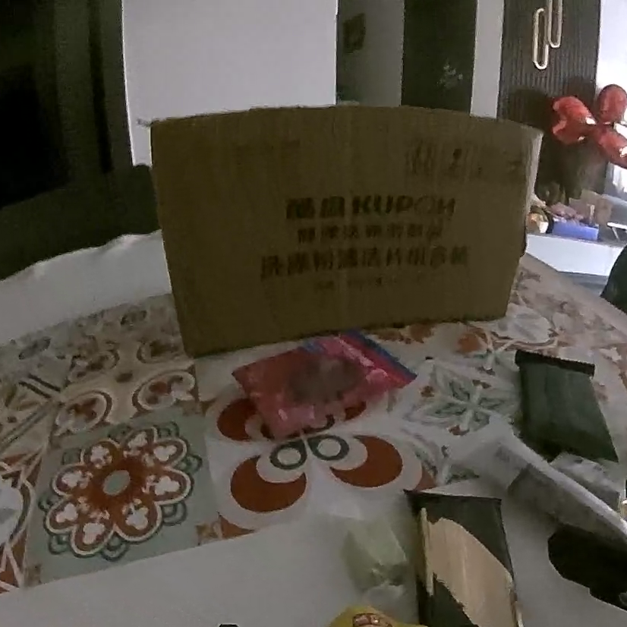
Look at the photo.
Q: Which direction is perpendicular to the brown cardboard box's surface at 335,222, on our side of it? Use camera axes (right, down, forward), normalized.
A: [0.24, 0.43, -0.87]
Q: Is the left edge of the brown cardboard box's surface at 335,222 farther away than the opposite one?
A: No
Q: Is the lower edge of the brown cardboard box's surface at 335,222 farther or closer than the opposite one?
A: Farther
